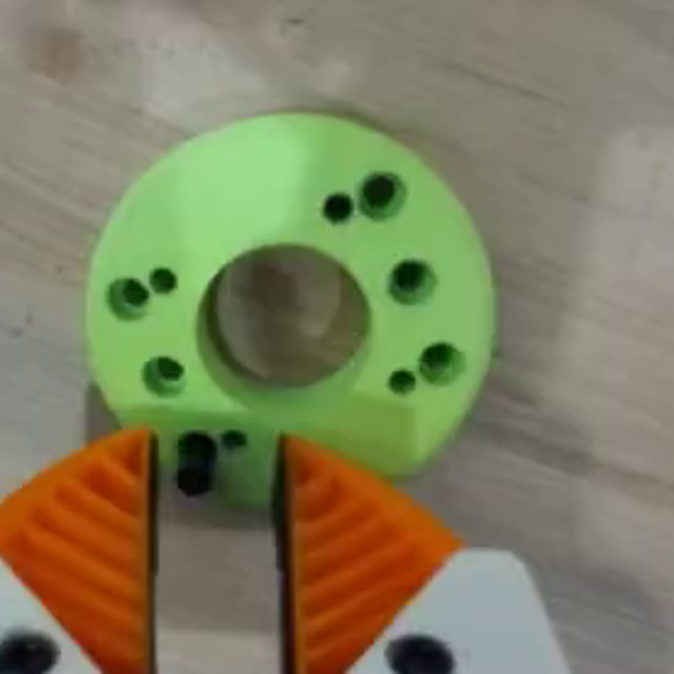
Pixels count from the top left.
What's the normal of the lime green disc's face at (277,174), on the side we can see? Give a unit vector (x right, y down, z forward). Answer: x=0.02, y=0.24, z=-0.97
